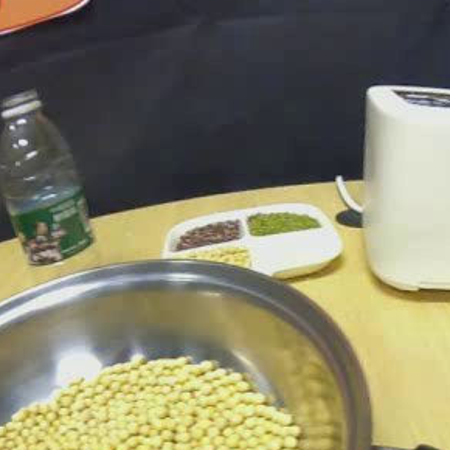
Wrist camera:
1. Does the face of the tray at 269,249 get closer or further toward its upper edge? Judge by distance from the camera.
Further
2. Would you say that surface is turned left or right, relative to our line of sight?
Left
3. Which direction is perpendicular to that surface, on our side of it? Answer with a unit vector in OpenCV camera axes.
(-0.21, -0.91, -0.36)
